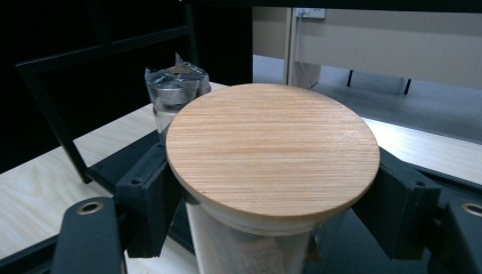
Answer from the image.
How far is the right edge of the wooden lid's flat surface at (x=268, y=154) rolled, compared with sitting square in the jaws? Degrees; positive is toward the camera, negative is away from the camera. -1
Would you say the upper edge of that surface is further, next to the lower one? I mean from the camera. Yes
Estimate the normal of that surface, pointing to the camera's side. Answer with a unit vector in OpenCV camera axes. (0.02, -0.76, -0.65)
